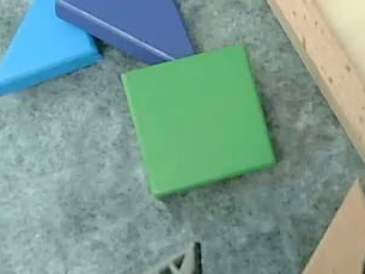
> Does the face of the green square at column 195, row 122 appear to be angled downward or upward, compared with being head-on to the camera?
up
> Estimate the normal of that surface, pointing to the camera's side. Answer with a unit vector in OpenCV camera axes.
x=-0.10, y=-0.18, z=-0.98
